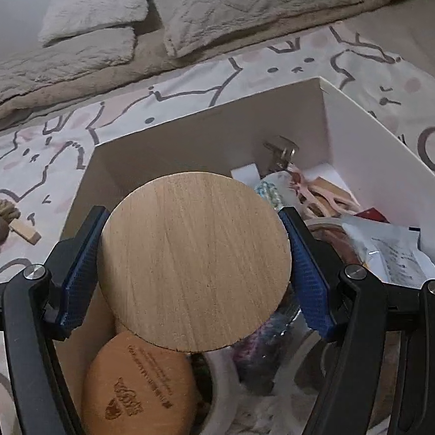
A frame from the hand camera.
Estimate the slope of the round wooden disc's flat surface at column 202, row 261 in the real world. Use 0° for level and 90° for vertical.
24 degrees
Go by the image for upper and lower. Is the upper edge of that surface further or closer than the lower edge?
further
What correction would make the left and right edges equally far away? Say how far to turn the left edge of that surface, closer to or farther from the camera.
turn it closer to the camera by 2 degrees
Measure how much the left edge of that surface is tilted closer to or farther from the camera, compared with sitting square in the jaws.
farther by 3 degrees
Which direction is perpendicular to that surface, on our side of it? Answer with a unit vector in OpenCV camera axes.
x=0.01, y=-0.36, z=-0.93
